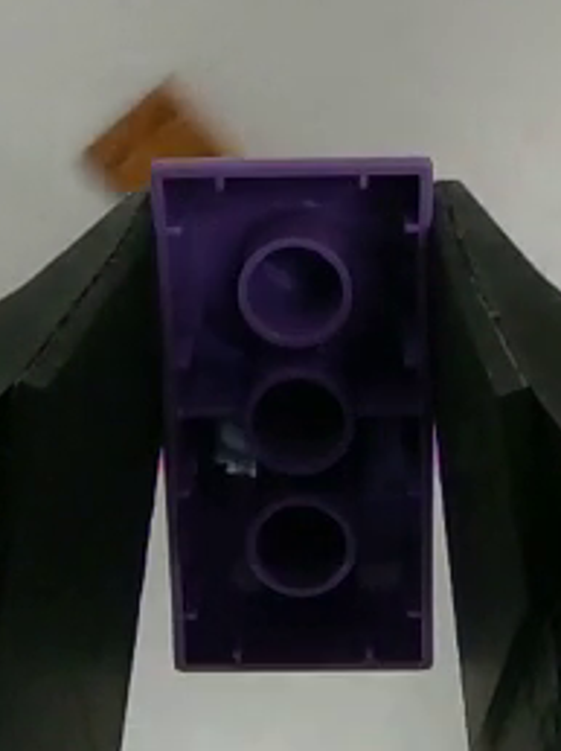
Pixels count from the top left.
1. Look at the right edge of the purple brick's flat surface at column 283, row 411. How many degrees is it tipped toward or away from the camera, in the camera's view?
toward by 1°
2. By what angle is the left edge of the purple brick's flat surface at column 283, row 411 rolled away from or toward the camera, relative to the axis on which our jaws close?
toward by 2°
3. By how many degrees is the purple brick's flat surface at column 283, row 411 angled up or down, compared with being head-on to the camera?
down by 18°
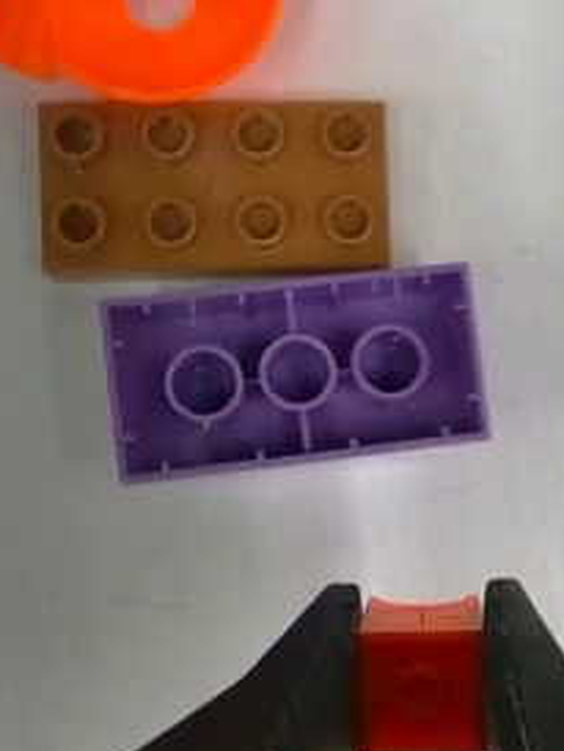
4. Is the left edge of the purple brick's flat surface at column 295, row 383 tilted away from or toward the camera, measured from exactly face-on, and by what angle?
away by 2°
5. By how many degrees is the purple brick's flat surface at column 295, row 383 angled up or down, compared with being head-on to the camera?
up by 10°
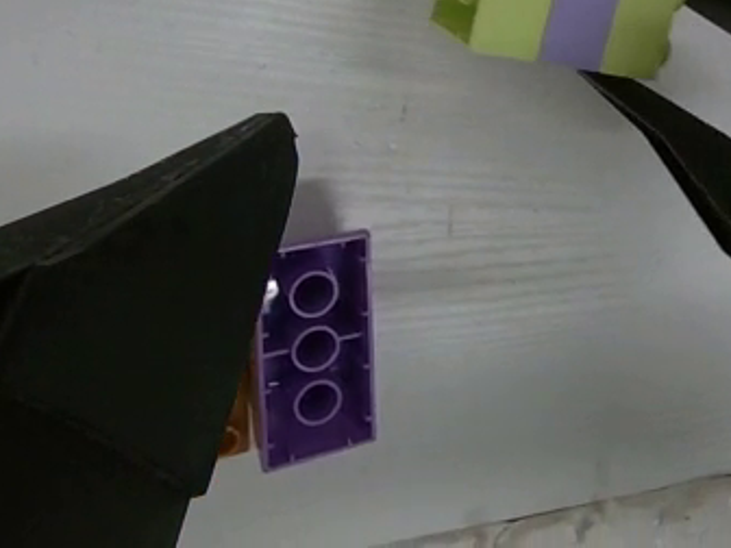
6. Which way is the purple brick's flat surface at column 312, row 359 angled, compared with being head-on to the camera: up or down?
down
